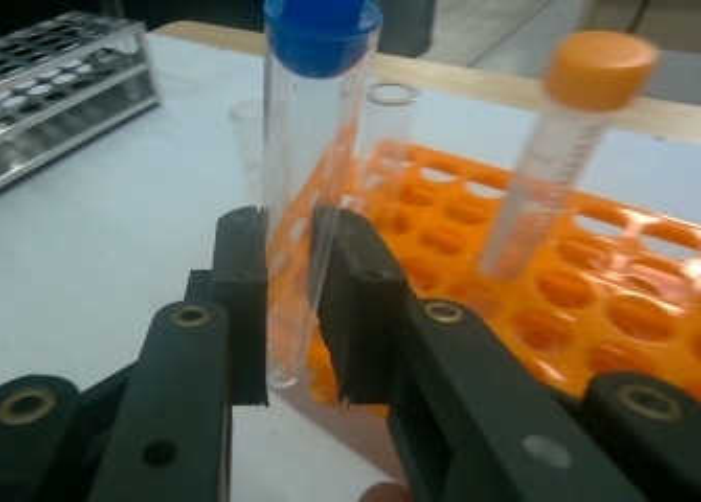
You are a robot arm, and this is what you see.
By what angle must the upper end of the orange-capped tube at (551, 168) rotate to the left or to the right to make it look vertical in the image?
turn it 26° to the left
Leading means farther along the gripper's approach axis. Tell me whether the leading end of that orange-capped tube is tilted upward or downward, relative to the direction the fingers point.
downward
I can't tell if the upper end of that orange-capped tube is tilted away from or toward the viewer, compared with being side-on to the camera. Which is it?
toward the viewer
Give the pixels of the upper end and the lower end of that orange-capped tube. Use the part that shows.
(618, 33) and (495, 279)
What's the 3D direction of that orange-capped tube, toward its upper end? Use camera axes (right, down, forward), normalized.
(0.03, -0.62, -0.79)
